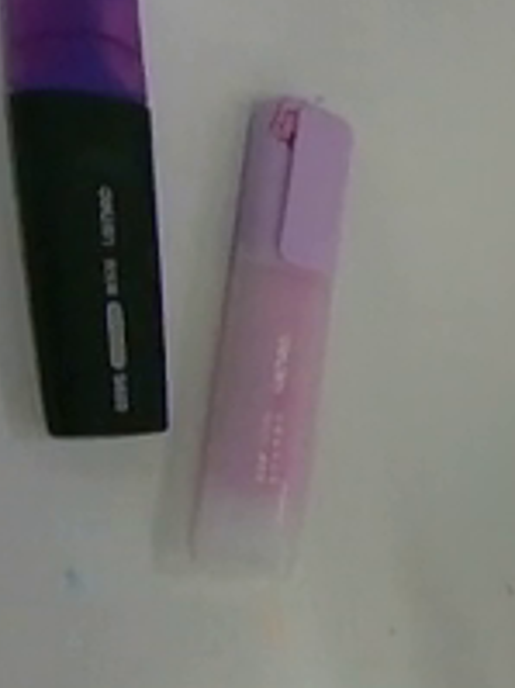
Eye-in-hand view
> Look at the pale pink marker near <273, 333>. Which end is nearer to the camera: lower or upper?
lower
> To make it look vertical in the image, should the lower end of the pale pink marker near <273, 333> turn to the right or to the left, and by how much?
turn it 7° right
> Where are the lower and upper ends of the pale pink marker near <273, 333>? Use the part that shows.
<243, 566> and <304, 99>
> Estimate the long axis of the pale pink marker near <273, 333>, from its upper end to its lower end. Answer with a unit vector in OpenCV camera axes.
x=-0.13, y=0.97, z=-0.23
